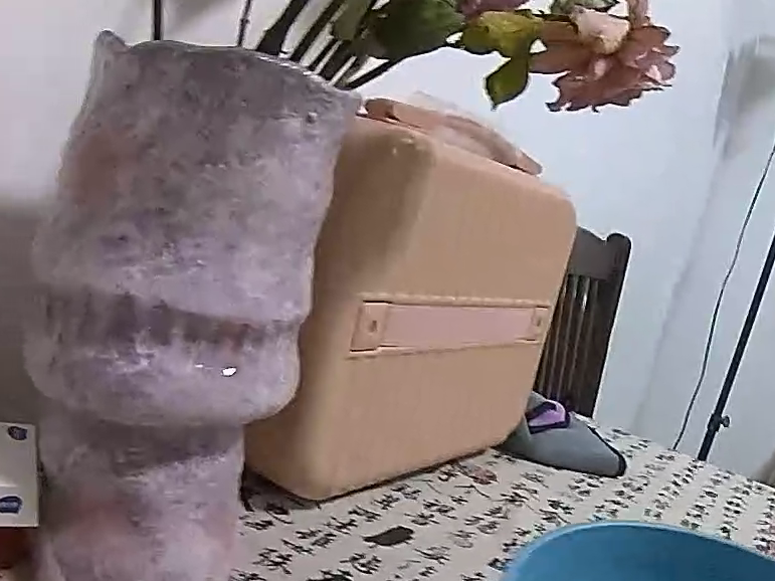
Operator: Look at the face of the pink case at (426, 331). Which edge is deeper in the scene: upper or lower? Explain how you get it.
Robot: Normal (right, down, forward): [0.77, 0.28, -0.57]
Result: lower
